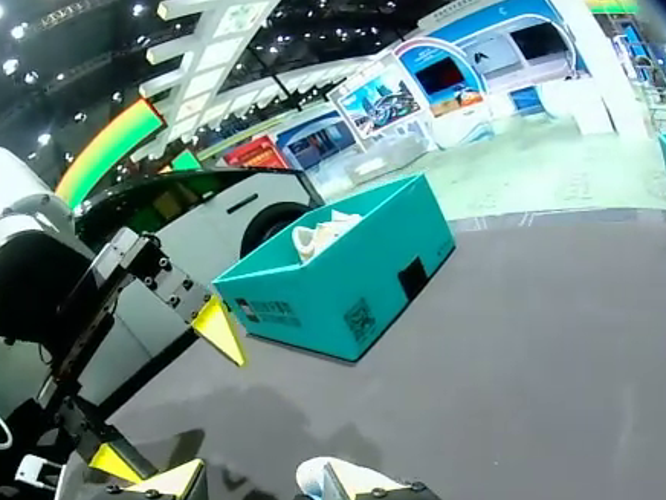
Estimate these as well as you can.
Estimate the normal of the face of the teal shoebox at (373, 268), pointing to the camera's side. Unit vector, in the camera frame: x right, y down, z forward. (0.60, -0.11, -0.79)
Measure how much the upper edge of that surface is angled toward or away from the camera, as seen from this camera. away from the camera by 4 deg
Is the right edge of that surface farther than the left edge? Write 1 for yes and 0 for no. 1
